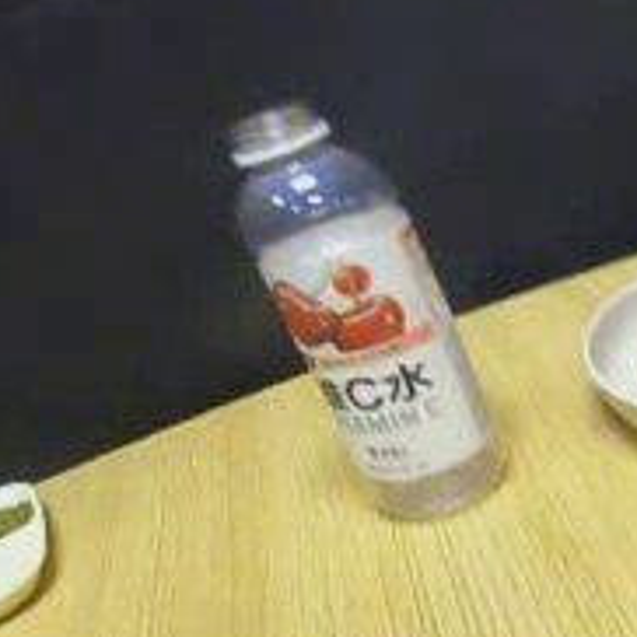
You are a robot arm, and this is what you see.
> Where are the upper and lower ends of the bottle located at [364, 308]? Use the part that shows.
[266, 111] and [450, 509]
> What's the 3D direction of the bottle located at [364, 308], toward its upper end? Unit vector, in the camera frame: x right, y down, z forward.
(-0.37, -0.91, -0.18)
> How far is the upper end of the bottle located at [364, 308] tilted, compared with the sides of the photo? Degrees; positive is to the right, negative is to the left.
-25
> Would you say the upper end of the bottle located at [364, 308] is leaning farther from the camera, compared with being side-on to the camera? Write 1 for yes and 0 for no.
0
